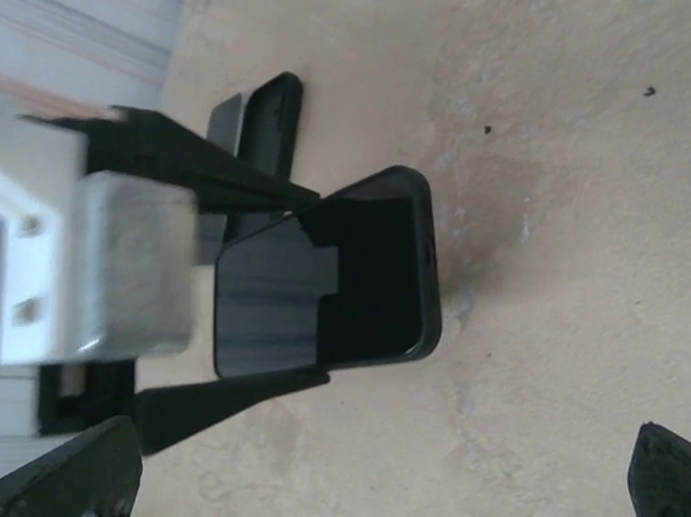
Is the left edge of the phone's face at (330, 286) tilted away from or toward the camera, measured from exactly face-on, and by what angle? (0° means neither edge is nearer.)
away from the camera by 48 deg
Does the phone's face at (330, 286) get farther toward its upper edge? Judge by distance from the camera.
yes
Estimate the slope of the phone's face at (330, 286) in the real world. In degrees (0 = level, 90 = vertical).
7 deg
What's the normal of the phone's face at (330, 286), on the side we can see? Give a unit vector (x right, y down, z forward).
[-0.72, -0.13, -0.68]
